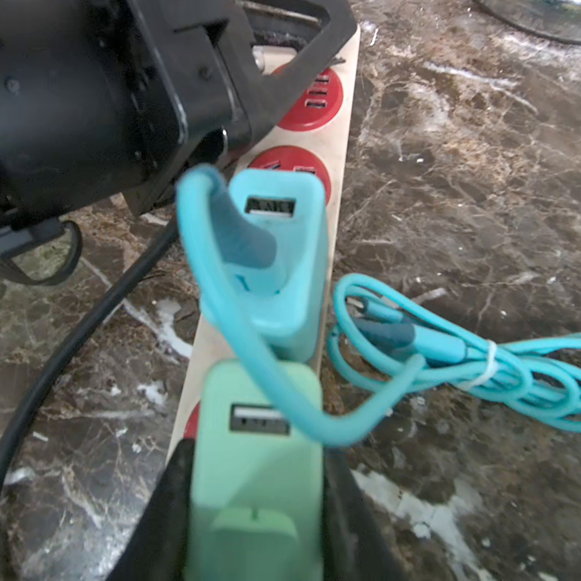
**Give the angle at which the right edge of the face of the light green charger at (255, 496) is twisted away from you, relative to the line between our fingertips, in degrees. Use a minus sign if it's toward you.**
0

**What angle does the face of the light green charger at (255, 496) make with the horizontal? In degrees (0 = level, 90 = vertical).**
5 degrees

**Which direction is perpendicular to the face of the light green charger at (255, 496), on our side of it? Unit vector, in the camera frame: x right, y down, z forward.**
[0.08, -0.22, -0.97]

